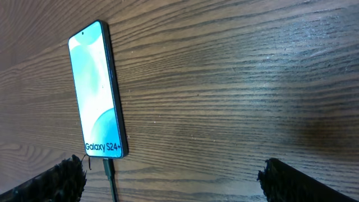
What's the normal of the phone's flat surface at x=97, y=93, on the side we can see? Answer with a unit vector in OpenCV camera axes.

x=-0.51, y=0.09, z=-0.86

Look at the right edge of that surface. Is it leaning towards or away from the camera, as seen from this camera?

Towards the camera.

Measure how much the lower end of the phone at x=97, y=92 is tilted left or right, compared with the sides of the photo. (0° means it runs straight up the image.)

Right by 9 degrees.

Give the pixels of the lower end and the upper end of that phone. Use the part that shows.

x=108, y=160 and x=85, y=19

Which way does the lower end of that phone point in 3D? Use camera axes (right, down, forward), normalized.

x=0.17, y=0.99, z=0.00

